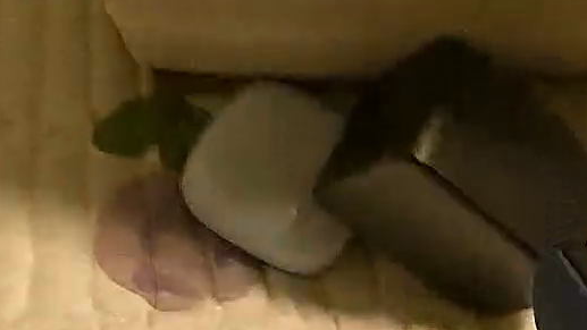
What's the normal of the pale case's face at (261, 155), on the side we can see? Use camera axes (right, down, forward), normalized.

[0.08, -0.39, -0.92]

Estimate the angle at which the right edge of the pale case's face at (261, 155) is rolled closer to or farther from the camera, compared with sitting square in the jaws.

0°.

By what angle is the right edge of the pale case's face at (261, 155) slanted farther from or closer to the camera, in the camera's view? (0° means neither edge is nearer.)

Farther from the camera by 3°.

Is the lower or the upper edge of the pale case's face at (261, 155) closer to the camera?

The lower edge.

